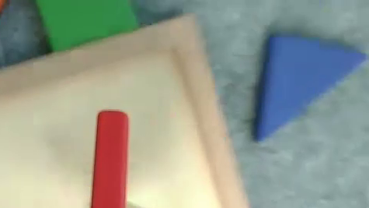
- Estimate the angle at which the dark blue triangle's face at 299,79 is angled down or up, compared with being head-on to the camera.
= 11 deg up
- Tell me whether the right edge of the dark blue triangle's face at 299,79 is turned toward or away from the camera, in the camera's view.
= away from the camera
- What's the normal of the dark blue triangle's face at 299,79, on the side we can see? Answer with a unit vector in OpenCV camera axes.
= (0.28, -0.12, -0.95)
